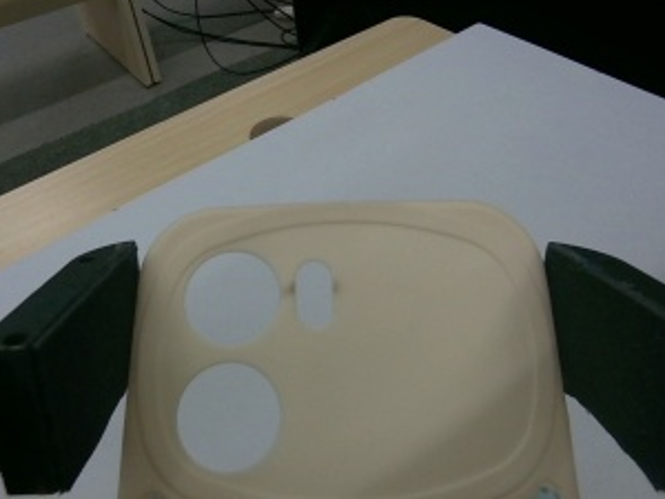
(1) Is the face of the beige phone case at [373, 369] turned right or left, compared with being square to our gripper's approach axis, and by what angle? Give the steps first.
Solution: Normal (right, down, forward): (0.03, -0.23, -0.97)
Fingers: (-0.06, -0.35, 0.93)
Result: 3° left.
